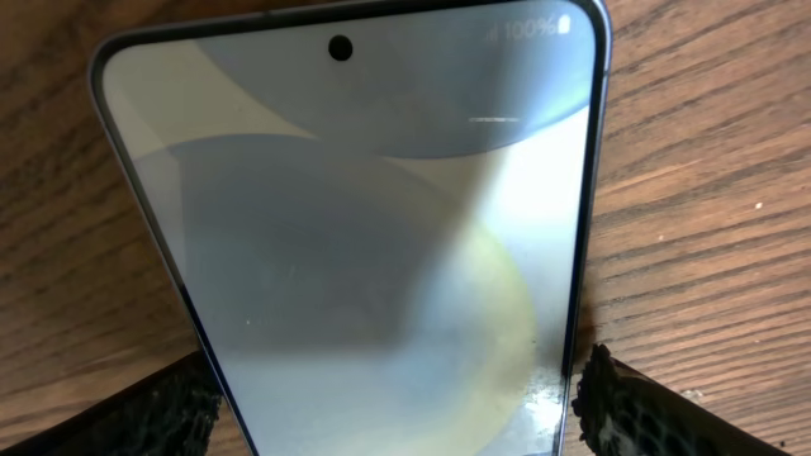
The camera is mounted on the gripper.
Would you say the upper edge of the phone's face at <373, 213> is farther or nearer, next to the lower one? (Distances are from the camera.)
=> nearer
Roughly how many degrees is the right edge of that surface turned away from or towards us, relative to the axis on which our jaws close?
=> 1 degree away from us
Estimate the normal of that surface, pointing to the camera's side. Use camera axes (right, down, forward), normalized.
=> x=0.01, y=0.43, z=-0.90
